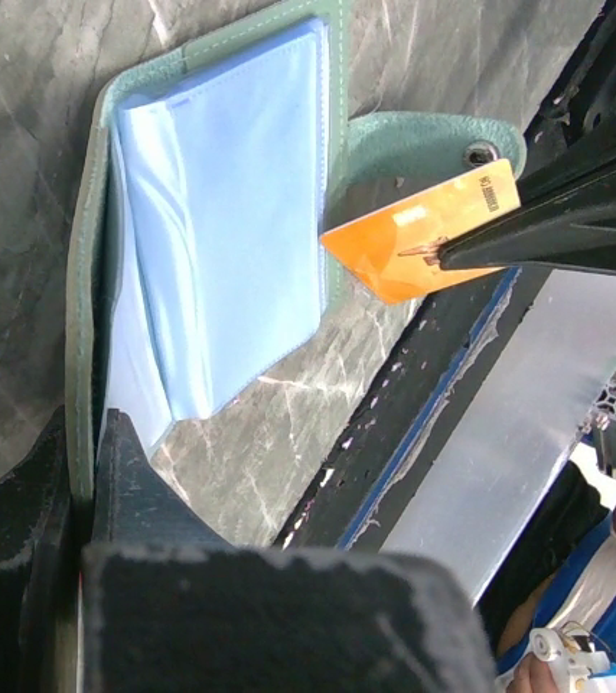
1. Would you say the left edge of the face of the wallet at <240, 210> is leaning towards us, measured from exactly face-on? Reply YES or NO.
YES
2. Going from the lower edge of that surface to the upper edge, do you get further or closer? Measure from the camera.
closer
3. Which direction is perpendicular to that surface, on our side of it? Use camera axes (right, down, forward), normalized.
[0.79, 0.35, -0.50]
